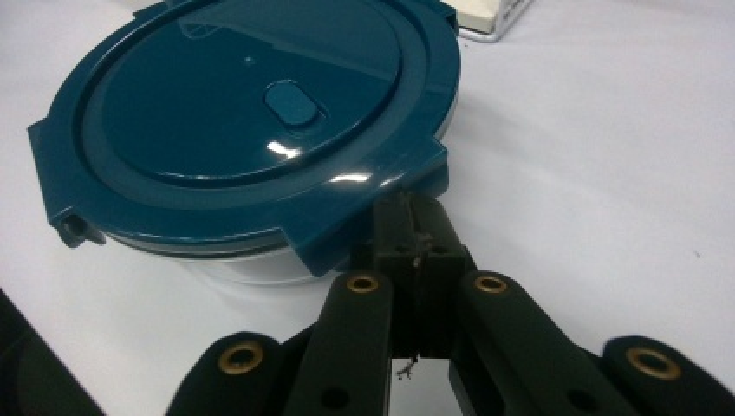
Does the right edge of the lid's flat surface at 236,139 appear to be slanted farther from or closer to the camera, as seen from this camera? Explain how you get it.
Normal (right, down, forward): x=-0.11, y=-0.53, z=-0.84
Result: Closer to the camera.

